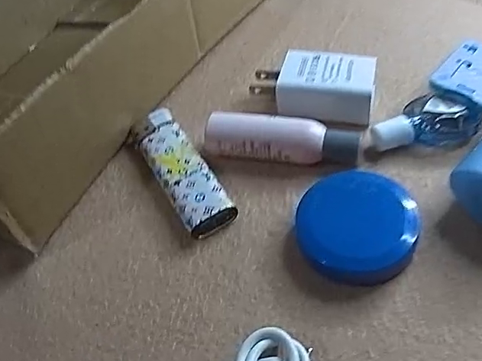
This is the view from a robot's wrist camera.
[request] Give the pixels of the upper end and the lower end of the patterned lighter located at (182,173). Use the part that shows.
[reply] (144,116) and (220,231)
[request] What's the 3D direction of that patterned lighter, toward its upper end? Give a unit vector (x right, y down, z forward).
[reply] [-0.48, -0.61, 0.63]
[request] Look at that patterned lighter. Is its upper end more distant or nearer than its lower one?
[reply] More distant.
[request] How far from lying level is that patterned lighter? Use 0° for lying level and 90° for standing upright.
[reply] 0 degrees.
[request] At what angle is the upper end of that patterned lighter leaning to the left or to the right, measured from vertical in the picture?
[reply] Left by 33 degrees.
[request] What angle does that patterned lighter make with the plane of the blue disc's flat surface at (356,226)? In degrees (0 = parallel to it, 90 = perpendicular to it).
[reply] 2 degrees.
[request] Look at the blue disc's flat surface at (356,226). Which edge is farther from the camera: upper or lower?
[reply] Upper.
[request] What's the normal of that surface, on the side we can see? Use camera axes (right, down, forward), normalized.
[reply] [-0.19, -0.61, -0.77]
